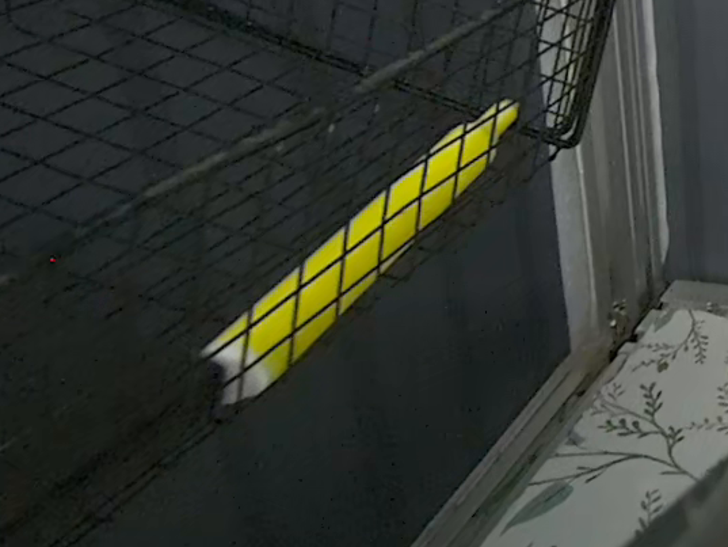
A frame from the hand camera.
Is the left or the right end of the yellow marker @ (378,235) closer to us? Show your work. Ends: right (517,106); left (207,393)
Axis, left to right (right, down, forward): (0.48, -0.58, 0.66)
Result: left
